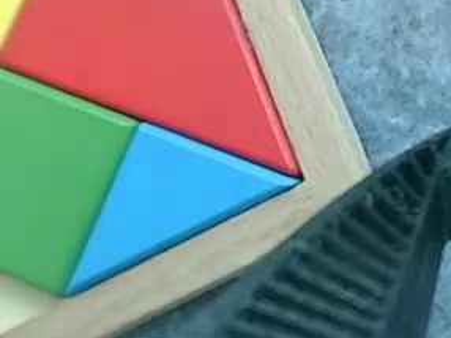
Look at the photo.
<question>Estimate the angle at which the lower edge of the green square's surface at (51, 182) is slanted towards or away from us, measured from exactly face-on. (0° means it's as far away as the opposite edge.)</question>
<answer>1 degree towards us</answer>
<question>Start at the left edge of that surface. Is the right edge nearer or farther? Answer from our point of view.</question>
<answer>nearer</answer>
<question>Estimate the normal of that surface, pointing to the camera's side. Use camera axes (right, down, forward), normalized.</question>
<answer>(-0.42, -0.01, -0.91)</answer>
